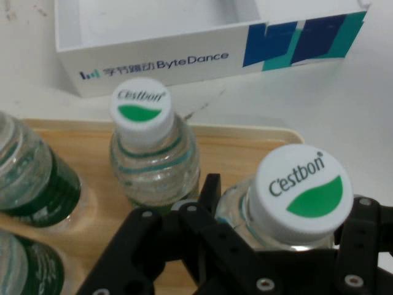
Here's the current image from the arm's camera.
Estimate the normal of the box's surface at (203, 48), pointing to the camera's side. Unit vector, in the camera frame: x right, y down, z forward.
x=0.18, y=0.90, z=-0.40
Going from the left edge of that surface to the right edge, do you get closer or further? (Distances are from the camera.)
Further
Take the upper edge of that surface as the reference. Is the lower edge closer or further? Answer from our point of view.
Further
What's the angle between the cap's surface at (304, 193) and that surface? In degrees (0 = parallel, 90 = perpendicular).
81 deg
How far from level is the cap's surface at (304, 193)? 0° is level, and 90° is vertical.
9 deg
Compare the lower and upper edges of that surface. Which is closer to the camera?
Lower
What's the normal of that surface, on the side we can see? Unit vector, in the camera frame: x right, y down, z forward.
x=-0.04, y=-0.55, z=-0.83
